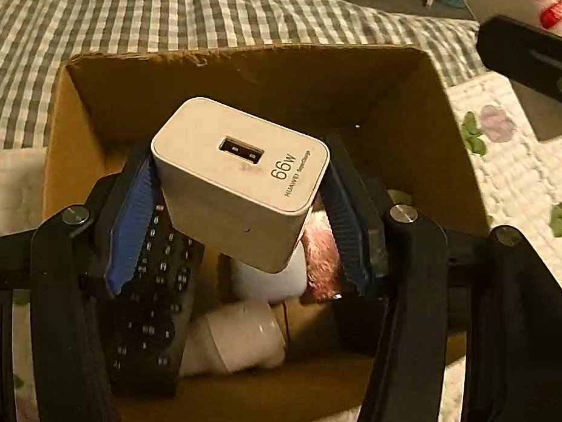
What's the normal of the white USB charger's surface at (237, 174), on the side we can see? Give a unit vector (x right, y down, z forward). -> x=0.11, y=-0.43, z=-0.90
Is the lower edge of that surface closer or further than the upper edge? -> Closer.
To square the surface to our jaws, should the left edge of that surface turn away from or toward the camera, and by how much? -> 0°.
